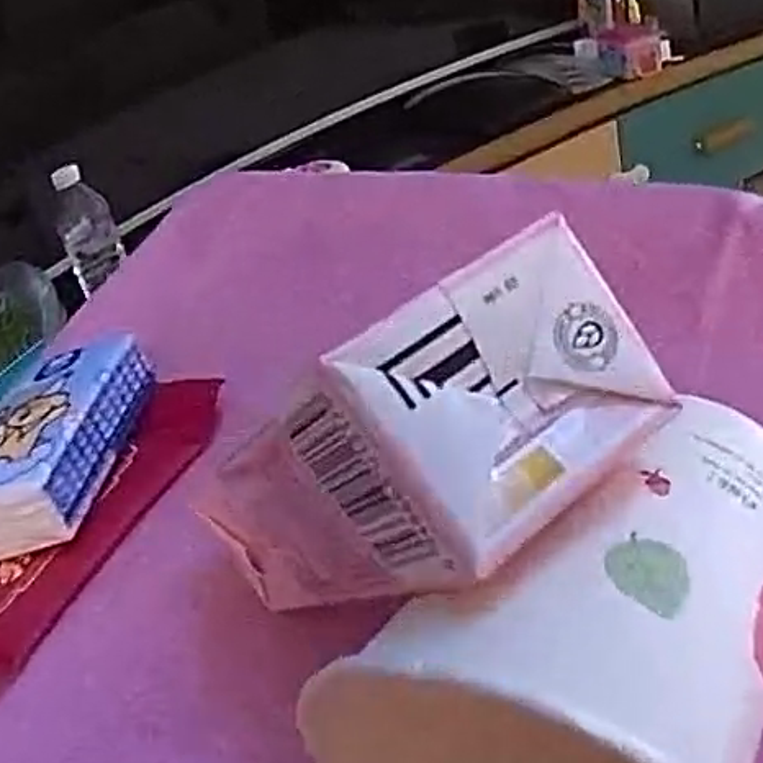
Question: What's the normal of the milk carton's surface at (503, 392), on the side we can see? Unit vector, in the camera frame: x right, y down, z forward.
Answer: [0.36, -0.22, -0.91]

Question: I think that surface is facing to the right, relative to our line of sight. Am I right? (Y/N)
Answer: Y

